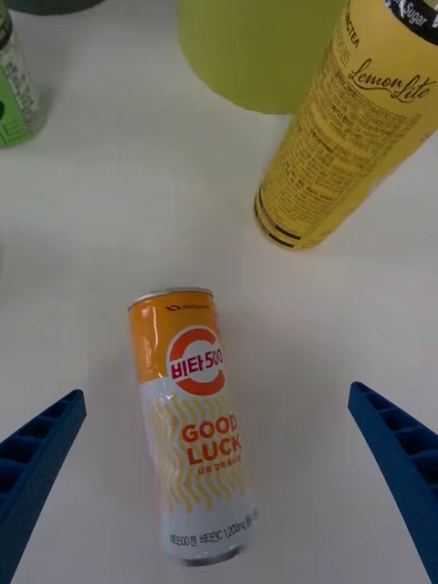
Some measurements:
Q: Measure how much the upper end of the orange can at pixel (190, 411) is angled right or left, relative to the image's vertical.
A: 9° left
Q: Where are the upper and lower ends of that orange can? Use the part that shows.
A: (170, 288) and (214, 563)
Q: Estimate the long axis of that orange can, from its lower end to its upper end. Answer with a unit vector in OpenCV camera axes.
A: (-0.18, -0.95, 0.25)
